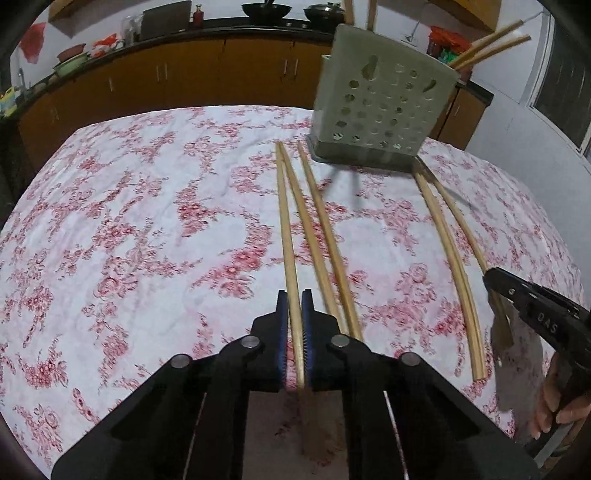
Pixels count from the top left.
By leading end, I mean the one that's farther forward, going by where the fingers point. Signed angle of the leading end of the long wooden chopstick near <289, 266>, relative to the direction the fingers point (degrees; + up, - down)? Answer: 36
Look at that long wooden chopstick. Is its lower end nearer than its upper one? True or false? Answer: True.
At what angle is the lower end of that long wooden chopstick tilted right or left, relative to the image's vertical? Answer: 6° right.
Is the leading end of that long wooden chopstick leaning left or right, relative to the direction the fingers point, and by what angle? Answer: 7° left.
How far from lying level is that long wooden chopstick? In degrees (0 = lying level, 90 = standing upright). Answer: 3°.
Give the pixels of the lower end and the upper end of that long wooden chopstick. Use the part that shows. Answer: <303, 390> and <277, 142>
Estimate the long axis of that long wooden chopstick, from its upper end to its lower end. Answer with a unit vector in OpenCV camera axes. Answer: (0.10, 0.77, -0.62)
